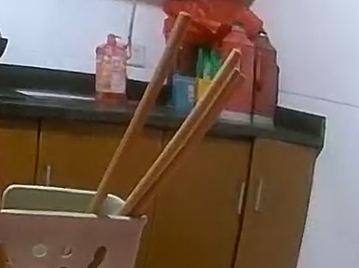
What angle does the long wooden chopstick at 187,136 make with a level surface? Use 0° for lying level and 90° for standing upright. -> 60 degrees
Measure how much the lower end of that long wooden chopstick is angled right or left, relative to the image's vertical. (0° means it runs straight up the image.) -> 37 degrees left
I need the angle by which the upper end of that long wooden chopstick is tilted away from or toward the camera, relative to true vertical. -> 7 degrees toward
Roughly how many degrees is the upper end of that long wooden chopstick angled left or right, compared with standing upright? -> 29 degrees right
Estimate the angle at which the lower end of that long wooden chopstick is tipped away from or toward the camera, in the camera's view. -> 10 degrees away
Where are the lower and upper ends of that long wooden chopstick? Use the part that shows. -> 126,214 and 244,57
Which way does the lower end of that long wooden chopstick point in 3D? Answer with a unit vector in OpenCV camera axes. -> (-0.62, 0.76, 0.17)
